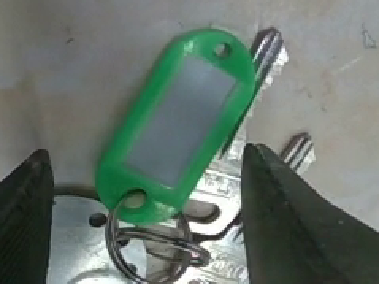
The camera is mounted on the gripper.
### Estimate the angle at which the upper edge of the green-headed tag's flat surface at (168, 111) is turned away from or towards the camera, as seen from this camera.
towards by 24 degrees

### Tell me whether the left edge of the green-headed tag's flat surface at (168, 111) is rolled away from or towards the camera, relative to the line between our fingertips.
towards

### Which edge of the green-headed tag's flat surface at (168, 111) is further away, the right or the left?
right

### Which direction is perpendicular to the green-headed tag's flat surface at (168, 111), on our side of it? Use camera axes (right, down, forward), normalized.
x=0.23, y=0.43, z=-0.87

